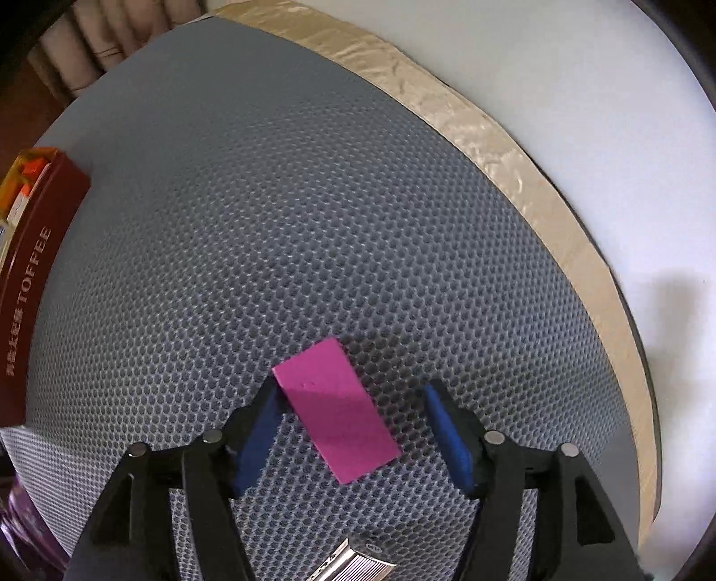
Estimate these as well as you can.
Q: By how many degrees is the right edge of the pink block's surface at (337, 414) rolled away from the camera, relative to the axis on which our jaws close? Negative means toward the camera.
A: 2
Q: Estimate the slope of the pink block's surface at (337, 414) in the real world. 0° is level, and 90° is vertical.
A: 2 degrees
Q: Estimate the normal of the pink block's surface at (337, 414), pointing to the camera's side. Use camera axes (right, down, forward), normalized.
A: (0.06, -0.22, -0.97)
